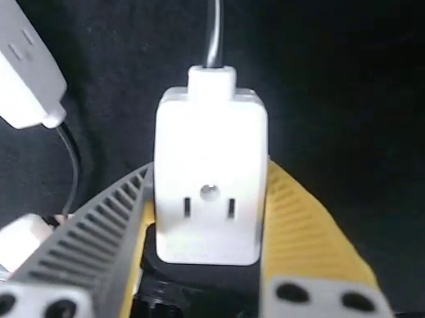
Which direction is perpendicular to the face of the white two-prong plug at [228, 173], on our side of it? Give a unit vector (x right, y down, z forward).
[0.00, 0.37, -0.93]
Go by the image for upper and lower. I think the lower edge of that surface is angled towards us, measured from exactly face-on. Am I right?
nope
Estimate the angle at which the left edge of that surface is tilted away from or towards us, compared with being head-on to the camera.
2 degrees towards us
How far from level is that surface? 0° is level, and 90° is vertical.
24 degrees
